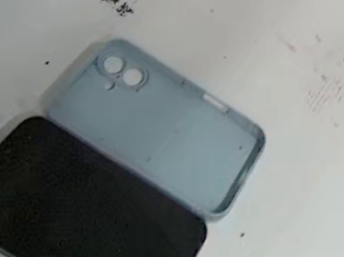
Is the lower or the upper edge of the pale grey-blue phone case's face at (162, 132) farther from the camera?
Upper
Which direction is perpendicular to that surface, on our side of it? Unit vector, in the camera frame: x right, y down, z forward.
x=0.23, y=-0.49, z=-0.84
